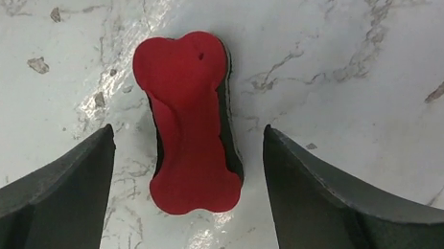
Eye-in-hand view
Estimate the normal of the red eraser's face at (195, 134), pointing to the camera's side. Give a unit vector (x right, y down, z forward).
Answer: [0.06, 0.28, -0.96]
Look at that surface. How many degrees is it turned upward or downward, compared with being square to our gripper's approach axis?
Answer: 39 degrees upward.
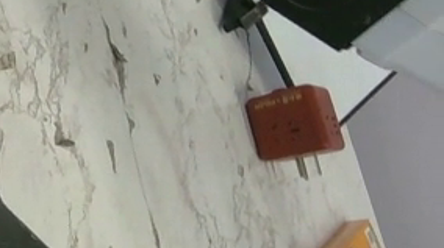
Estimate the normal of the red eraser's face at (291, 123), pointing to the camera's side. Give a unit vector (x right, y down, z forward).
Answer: [-0.31, 0.09, -0.95]
